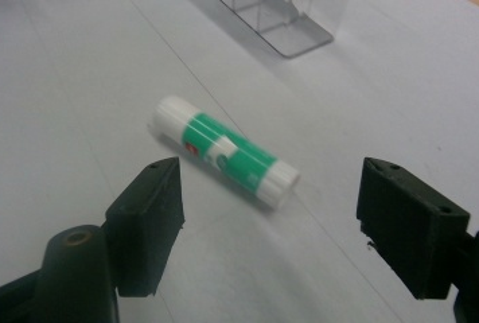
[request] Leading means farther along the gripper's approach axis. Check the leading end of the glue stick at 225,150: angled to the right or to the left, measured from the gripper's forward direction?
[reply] to the left
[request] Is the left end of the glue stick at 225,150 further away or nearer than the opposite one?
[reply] further away
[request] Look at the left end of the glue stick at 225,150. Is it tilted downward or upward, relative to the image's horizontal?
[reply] upward
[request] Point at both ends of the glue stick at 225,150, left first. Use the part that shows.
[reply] 157,106 and 290,192
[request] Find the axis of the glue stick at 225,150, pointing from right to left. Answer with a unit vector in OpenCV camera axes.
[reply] (-0.80, -0.52, 0.30)
